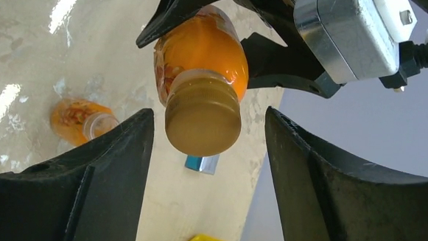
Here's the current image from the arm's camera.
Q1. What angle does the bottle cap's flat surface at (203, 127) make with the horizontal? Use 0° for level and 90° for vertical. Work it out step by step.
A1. Normal (right, down, forward): x=0.10, y=0.62, z=-0.78
Up: x=0.72, y=0.12, z=-0.68
Result: 47°

